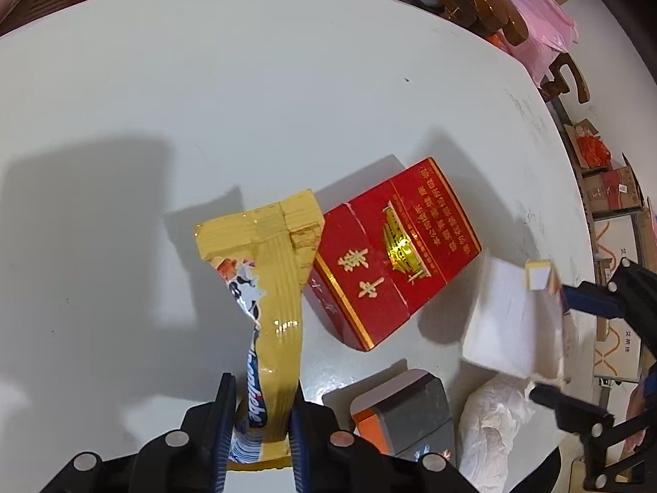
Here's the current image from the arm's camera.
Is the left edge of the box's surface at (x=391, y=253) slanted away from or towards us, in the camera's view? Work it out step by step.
Normal (right, down, forward): [0.35, -0.20, -0.92]
Result: towards us

